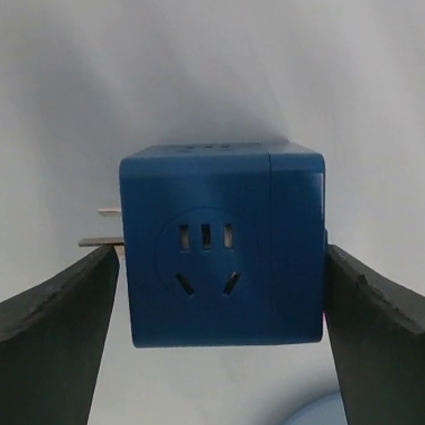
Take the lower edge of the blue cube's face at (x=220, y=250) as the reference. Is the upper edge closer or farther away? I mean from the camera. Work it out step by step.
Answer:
Normal (right, down, forward): [-0.05, 0.20, -0.98]
Result: Closer.
